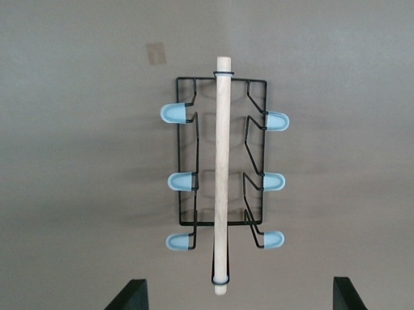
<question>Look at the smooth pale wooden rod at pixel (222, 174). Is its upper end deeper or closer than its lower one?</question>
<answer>Closer</answer>
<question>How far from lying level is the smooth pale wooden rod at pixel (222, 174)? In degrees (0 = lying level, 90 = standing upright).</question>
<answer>0°</answer>
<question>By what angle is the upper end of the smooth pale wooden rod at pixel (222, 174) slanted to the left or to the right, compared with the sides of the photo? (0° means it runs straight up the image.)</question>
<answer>1° to the right</answer>
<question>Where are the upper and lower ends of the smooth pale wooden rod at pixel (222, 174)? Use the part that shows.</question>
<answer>(225, 56) and (219, 294)</answer>
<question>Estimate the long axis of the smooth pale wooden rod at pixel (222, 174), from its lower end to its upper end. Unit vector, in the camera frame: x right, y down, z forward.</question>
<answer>(0.02, -0.98, -0.20)</answer>
